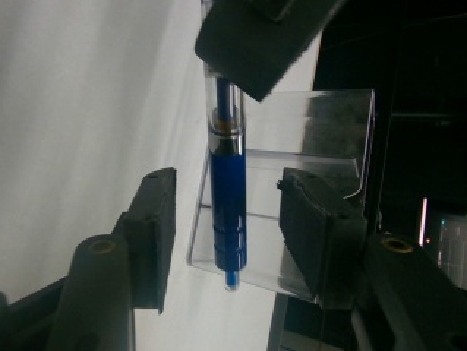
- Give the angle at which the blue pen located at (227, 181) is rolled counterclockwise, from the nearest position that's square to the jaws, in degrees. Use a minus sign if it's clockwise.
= 4
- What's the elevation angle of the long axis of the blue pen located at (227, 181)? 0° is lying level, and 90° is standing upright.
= 0°
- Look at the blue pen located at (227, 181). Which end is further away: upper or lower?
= the lower end
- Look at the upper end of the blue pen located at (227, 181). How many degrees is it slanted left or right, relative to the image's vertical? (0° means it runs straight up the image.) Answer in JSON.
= {"direction": "left", "degrees": 3}
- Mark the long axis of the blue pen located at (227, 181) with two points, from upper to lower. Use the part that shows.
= (222, 74) and (232, 290)
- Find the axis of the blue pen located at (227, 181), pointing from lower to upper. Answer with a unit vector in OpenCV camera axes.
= [-0.04, -0.95, -0.30]
